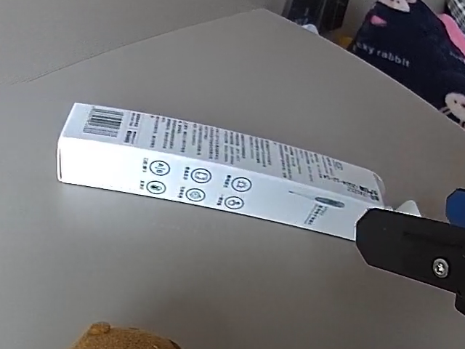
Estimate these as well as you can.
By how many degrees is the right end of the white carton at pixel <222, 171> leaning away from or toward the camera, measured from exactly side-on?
9 deg away

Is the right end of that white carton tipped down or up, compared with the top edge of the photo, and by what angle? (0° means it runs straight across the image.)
13 deg down

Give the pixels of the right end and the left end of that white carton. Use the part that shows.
<382, 214> and <58, 140>

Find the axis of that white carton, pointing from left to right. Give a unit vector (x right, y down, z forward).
x=0.97, y=0.21, z=0.15

